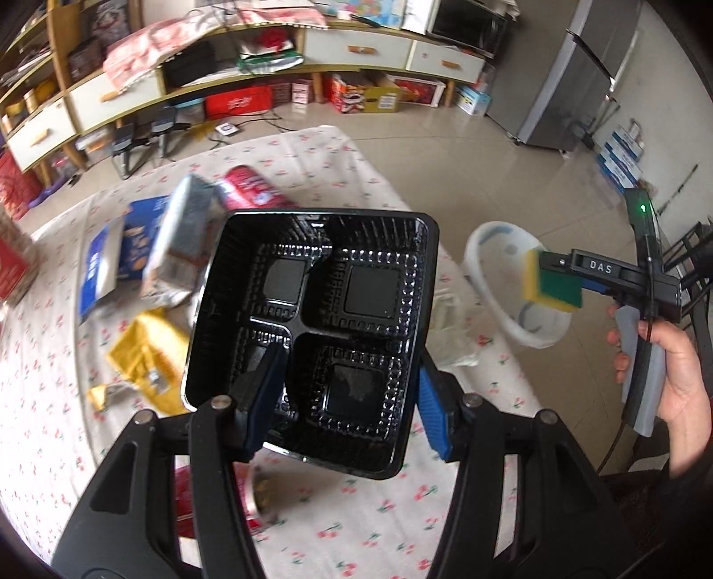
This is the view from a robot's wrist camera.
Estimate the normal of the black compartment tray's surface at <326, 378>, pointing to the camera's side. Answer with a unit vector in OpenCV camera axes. (-0.22, -0.28, -0.93)
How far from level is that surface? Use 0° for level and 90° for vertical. 25°.
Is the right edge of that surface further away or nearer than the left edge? Nearer.
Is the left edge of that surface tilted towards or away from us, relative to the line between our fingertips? Away.
